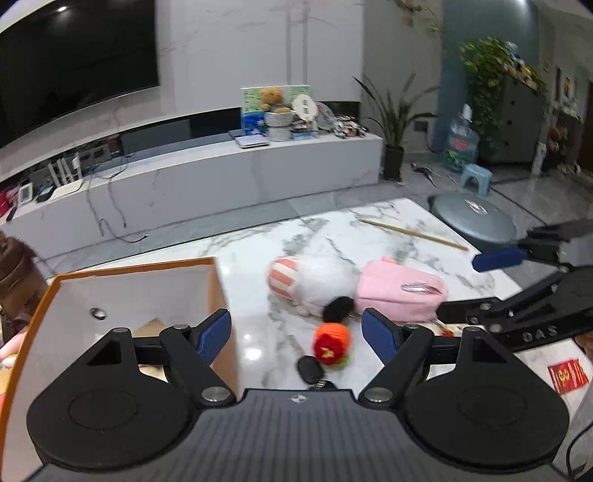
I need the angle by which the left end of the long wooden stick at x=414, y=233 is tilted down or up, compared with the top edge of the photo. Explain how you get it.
Ends: left x=358, y=219; right x=468, y=249
Result: 15 degrees up
